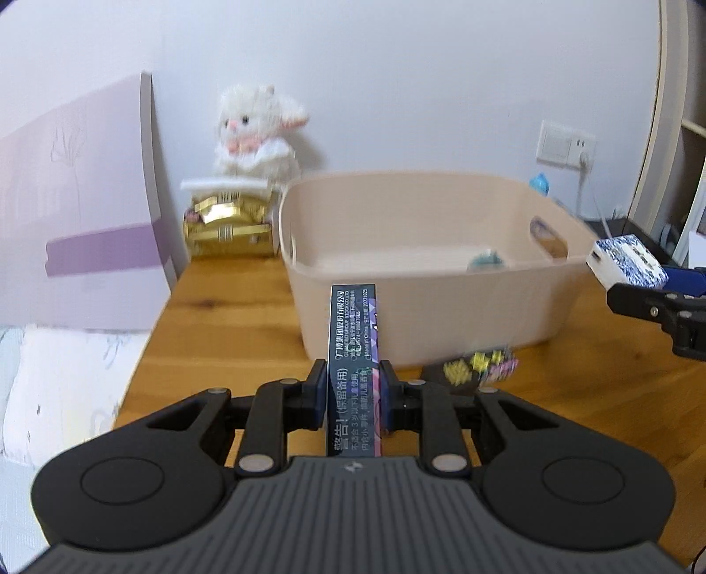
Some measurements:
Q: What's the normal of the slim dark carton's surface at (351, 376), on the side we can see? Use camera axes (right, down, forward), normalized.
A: x=-0.04, y=-0.71, z=-0.70
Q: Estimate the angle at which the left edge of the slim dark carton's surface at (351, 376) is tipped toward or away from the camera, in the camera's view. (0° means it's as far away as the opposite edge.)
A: 3 deg away
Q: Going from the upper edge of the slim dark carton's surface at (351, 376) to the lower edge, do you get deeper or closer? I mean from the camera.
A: closer
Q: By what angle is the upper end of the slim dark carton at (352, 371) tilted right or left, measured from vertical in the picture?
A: 1 deg left
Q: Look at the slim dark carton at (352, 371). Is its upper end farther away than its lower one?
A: yep
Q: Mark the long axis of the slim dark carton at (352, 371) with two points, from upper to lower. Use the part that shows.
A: (351, 284) and (353, 457)
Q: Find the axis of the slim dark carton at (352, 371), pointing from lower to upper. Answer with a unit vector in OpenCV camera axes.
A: x=-0.01, y=-0.70, z=0.71
